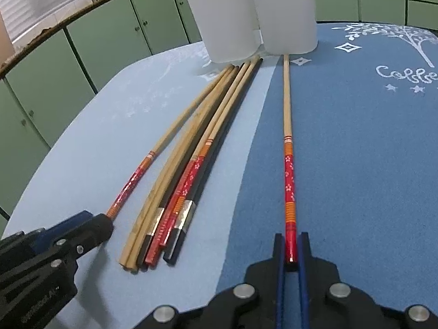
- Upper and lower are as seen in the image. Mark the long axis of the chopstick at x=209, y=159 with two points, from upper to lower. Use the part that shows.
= x=260, y=58 and x=168, y=264
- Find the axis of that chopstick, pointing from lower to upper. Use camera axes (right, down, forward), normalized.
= x=0.30, y=-0.73, z=0.61
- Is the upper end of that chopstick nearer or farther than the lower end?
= farther
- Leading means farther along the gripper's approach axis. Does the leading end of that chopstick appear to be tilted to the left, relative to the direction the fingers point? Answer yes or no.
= no
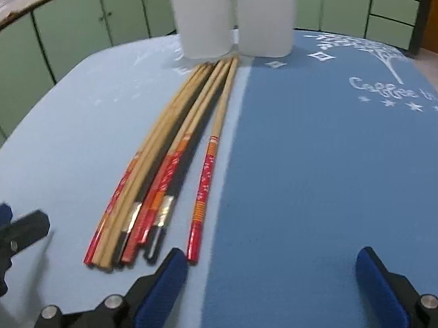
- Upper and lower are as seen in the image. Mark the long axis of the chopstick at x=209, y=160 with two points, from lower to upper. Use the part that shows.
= x=191, y=264 and x=236, y=57
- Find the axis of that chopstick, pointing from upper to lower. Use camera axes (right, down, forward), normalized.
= x=-0.13, y=0.73, z=-0.67
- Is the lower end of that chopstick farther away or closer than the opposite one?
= closer
